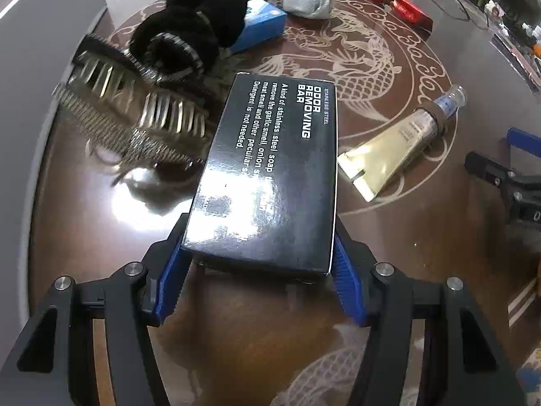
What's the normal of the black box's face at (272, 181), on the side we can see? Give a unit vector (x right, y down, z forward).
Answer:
(0.01, -0.37, -0.93)
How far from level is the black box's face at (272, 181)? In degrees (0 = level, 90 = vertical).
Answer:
5 degrees
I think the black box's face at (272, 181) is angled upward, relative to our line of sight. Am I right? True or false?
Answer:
true
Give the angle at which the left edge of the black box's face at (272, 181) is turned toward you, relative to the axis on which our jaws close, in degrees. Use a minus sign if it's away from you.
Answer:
-3
